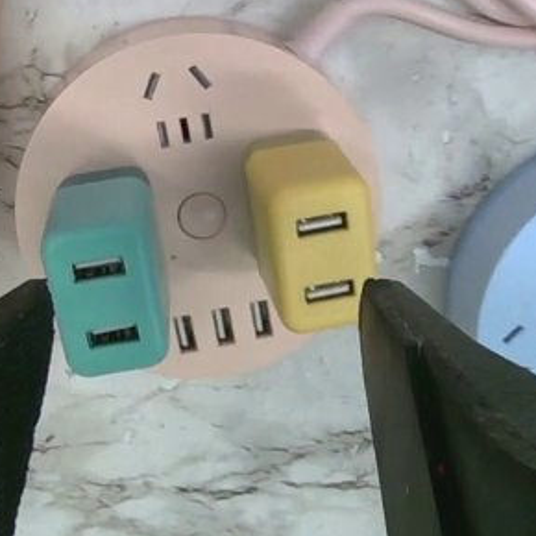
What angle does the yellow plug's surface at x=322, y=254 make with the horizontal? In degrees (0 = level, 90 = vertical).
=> 4 deg
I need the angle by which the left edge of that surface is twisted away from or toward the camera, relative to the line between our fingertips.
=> Toward by 9 deg
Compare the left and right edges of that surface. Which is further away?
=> Right
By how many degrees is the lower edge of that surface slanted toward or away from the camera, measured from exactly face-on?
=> Away by 23 deg
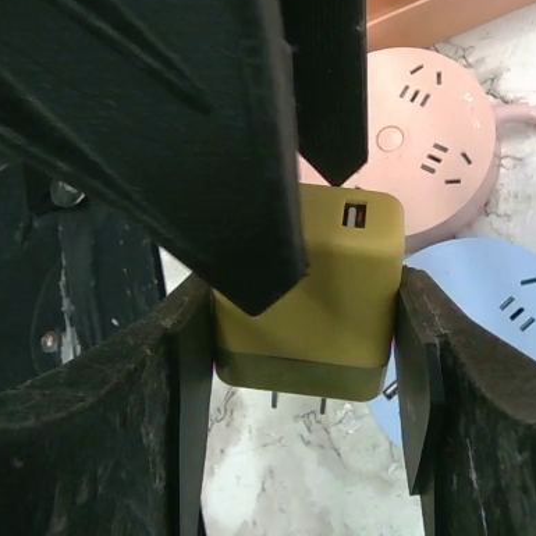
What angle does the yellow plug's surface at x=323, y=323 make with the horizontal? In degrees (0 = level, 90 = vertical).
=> 44 deg
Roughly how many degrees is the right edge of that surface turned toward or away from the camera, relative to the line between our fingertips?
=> Toward by 3 deg
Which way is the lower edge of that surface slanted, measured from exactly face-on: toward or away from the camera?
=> Away
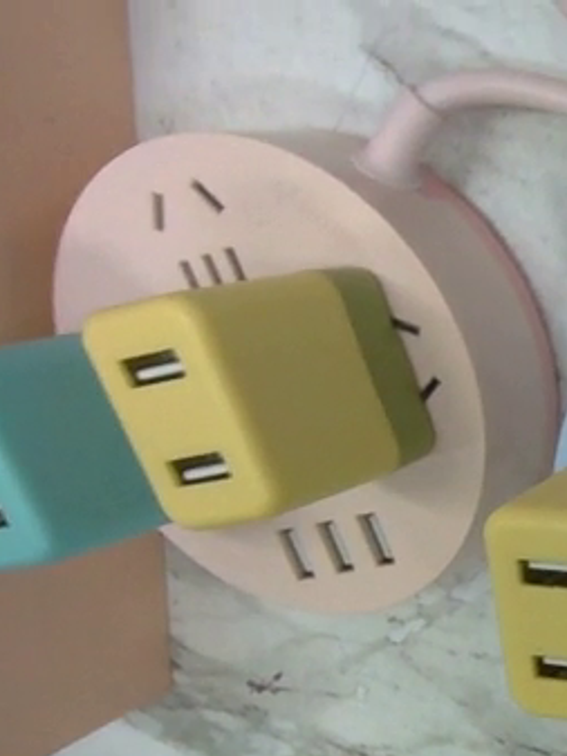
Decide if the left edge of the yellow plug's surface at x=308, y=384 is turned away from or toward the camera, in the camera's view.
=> Toward
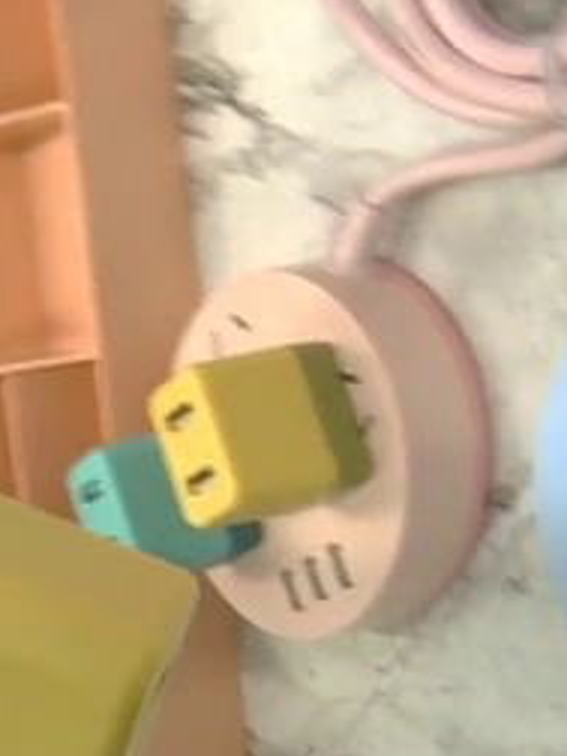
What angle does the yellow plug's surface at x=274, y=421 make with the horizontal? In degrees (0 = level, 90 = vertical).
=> 89 deg
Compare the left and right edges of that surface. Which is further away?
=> Right
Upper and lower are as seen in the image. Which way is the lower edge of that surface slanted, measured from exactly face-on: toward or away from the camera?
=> Toward
